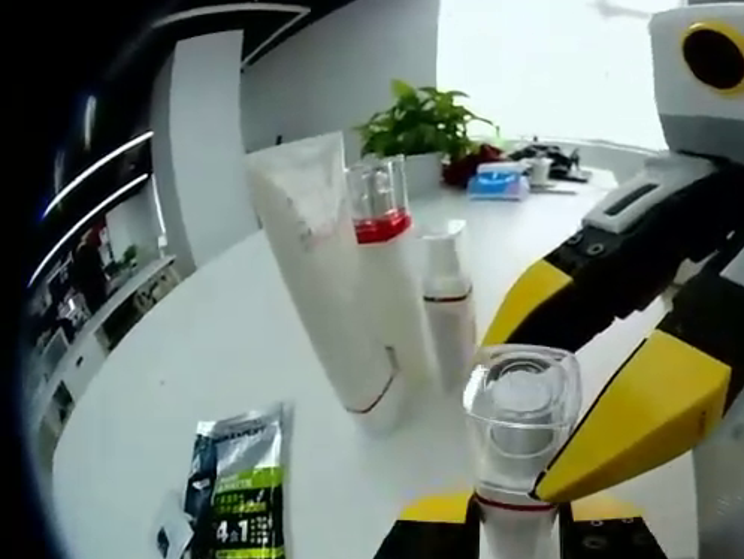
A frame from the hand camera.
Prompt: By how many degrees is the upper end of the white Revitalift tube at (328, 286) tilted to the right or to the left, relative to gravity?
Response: 1° left

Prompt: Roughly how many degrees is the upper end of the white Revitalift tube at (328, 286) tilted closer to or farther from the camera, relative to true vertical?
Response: 3° farther

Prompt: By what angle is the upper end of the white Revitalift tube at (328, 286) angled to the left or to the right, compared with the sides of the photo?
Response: 17° left

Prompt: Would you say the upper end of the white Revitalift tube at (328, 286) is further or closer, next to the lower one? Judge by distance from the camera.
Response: Closer

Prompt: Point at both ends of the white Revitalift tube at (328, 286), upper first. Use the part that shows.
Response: (295, 137) and (386, 430)

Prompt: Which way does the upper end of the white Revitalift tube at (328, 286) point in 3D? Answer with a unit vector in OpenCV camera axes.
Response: [-0.25, -0.90, -0.36]

